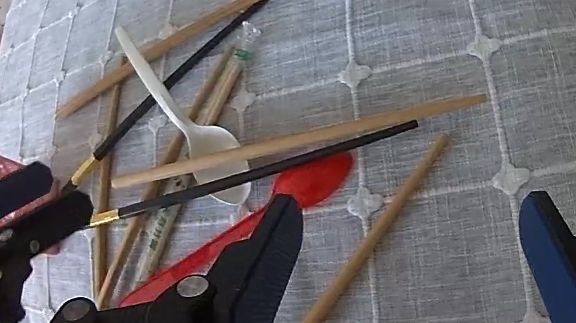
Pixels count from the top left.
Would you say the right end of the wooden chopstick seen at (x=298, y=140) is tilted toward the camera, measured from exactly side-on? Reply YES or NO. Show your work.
Ends: right (x=486, y=95); left (x=111, y=182)
Axis, left to right (right, down, forward): [0.90, -0.20, -0.37]
Result: YES
